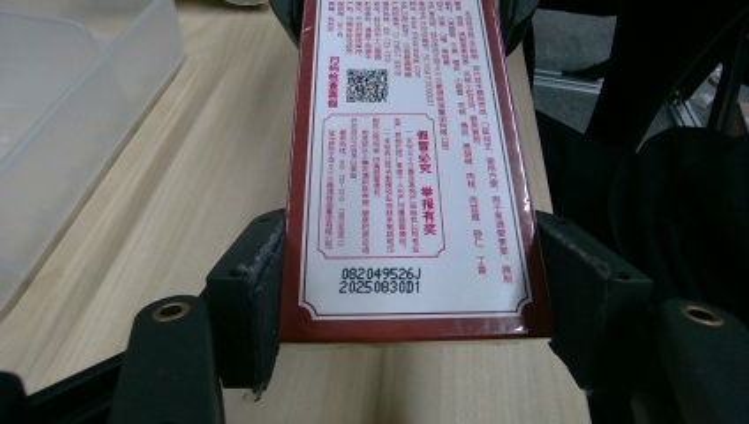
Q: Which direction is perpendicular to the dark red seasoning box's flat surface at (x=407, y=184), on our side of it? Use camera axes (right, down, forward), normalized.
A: (0.00, -0.33, -0.94)
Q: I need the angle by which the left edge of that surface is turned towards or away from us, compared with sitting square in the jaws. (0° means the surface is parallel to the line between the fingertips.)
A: 0°.
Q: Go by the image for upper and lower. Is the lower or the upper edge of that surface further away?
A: The upper edge.
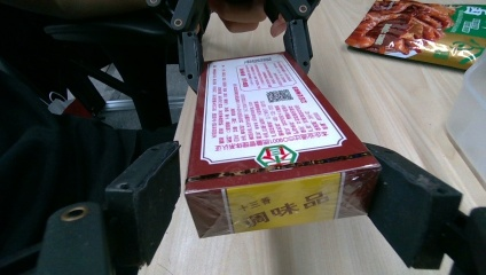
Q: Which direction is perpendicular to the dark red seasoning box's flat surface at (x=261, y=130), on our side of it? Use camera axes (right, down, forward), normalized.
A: (-0.08, -0.78, -0.62)
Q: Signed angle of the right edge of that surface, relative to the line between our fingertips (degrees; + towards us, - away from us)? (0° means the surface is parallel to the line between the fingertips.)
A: 5
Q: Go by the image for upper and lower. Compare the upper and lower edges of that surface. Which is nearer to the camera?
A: The lower edge.
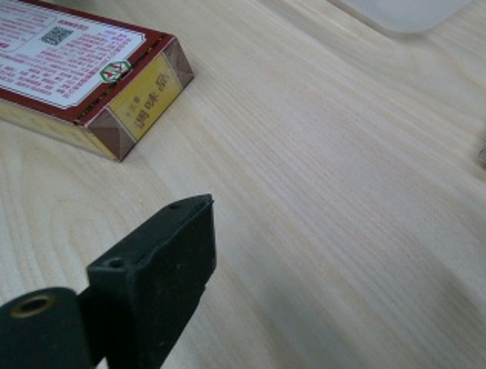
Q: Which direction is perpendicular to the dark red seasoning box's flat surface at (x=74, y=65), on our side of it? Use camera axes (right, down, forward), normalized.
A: (-0.22, -0.50, -0.84)
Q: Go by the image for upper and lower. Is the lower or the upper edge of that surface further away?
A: The upper edge.
